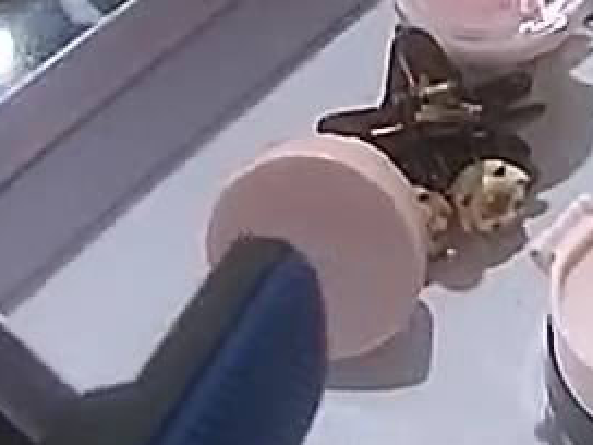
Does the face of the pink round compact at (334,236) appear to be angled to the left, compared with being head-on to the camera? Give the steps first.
Normal (right, down, forward): [-0.24, 0.35, -0.91]
Result: Yes.
